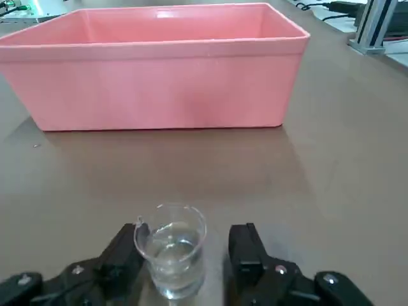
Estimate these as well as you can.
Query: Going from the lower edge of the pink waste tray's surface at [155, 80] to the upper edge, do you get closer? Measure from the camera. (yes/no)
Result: Yes
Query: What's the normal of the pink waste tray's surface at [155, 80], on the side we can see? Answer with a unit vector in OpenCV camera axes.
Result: (-0.01, 0.69, -0.73)
